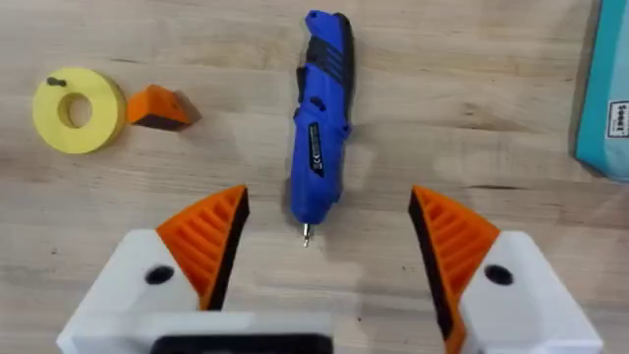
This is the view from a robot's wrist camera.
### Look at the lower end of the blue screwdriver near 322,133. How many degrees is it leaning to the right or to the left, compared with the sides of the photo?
To the left by 5°

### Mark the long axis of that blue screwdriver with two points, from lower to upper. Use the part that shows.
312,246 and 332,11

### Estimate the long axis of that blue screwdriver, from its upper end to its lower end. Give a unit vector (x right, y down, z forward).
[-0.09, 1.00, 0.02]

